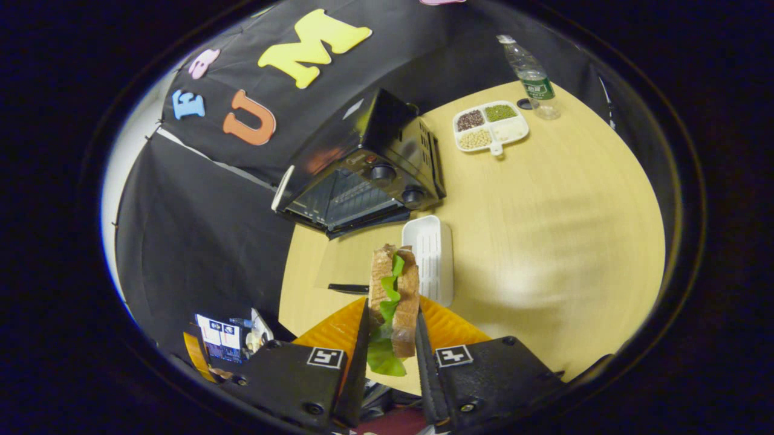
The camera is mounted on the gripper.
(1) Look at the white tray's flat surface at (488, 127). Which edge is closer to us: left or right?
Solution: The right edge
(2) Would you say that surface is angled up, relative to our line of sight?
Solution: Yep
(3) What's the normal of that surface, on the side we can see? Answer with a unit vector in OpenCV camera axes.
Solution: [-0.66, -0.39, -0.64]
